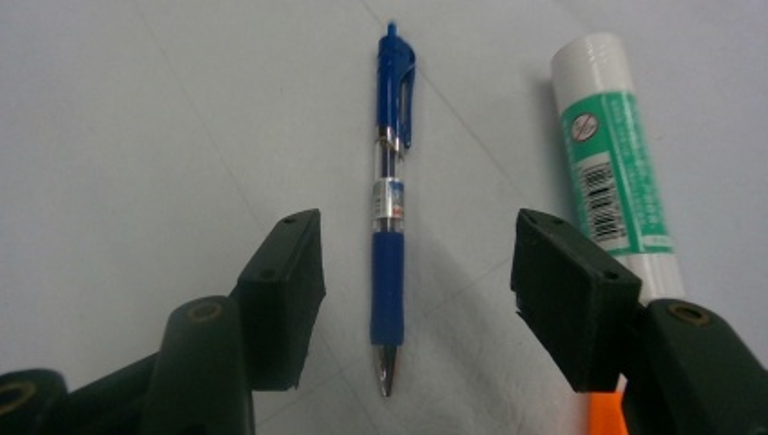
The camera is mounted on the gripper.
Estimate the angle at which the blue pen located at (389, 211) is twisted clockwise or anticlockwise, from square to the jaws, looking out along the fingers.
Clockwise by 3°
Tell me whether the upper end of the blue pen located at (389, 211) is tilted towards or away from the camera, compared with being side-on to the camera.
Away
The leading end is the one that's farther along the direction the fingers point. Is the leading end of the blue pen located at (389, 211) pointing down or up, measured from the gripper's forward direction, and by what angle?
Up by 55°
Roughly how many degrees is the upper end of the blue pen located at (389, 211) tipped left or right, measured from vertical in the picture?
Right by 2°
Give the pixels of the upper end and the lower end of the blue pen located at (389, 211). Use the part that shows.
(396, 24) and (382, 395)
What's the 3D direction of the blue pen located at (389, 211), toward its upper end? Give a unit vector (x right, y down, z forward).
[0.04, -0.96, 0.29]
